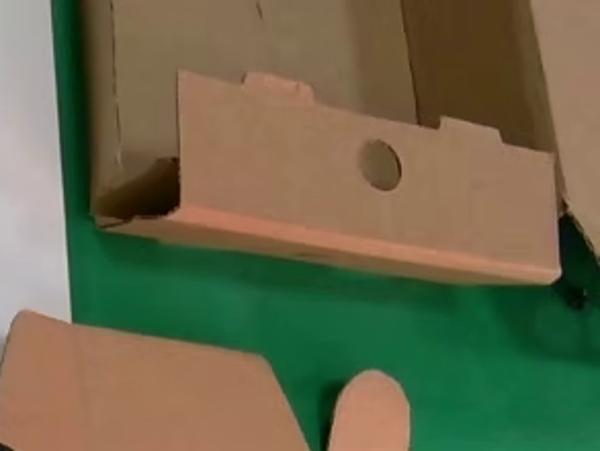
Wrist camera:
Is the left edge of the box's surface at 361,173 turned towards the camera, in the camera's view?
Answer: Yes.
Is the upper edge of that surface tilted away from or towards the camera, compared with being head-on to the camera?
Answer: Away.
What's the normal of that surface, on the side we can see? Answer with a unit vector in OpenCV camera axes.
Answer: (0.63, -0.34, -0.70)
